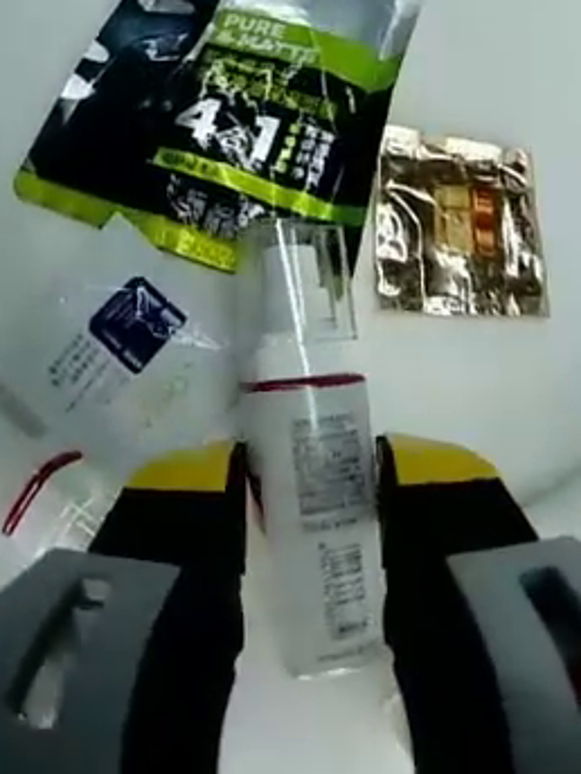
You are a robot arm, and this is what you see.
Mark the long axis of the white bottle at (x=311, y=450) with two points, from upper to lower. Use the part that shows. (x=290, y=220) and (x=334, y=673)
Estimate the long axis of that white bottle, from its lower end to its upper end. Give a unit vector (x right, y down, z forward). [-0.08, -1.00, 0.04]
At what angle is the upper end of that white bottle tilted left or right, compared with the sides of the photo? 6° left.
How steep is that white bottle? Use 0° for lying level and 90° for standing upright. 2°.
